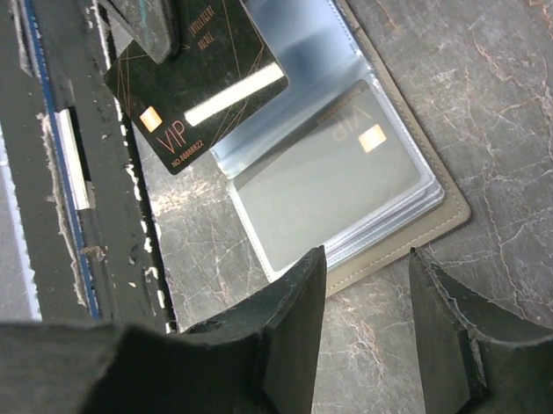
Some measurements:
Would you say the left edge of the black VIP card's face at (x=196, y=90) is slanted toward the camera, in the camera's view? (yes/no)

No.

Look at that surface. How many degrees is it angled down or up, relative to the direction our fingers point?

Up by 26°.

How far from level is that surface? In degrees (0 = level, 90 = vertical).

22°.

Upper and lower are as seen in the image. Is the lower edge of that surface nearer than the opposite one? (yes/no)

No.

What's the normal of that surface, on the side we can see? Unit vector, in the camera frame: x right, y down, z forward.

[-0.52, 0.39, -0.76]

